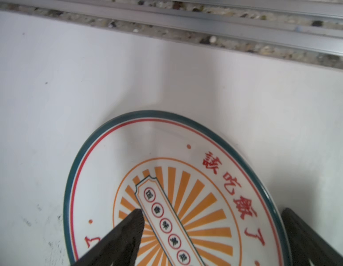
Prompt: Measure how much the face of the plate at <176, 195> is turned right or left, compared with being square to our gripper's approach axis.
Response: 20° left

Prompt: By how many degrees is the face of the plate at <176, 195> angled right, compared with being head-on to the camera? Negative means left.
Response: -32

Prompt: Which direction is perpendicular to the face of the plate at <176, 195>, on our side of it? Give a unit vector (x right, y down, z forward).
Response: (-0.54, 0.04, -0.84)

